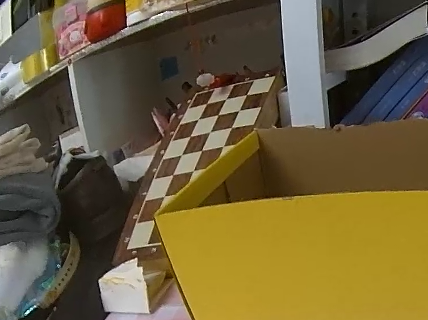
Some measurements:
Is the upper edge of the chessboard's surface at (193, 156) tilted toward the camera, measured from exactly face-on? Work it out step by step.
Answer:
Normal (right, down, forward): (-0.45, -0.65, -0.61)
Result: Nope
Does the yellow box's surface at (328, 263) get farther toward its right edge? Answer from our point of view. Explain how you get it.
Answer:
Normal (right, down, forward): (-0.44, 0.34, -0.83)
Result: Nope
